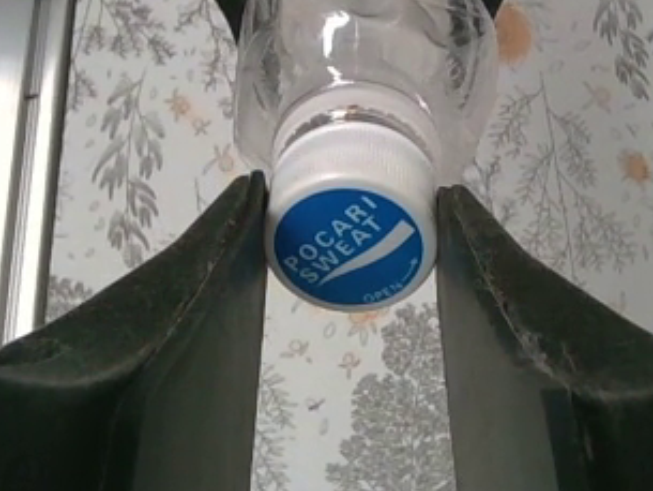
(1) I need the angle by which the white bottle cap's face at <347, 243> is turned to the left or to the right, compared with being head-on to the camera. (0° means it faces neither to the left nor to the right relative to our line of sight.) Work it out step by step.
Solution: Normal (right, down, forward): [-0.09, 0.58, -0.81]
Result: 5 degrees to the left
